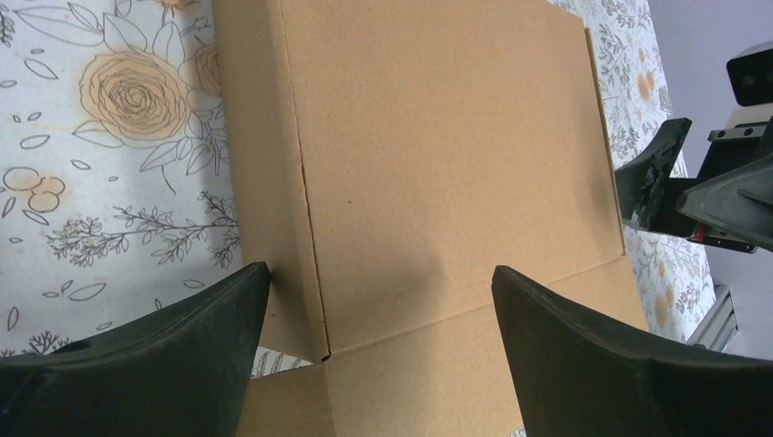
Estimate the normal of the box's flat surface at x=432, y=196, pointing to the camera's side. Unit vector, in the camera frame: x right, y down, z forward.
(0.59, -0.17, -0.79)
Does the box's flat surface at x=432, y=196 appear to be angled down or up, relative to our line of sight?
Up
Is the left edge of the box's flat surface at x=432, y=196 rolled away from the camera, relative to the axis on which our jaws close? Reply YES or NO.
NO
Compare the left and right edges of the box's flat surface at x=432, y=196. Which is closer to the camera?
Left
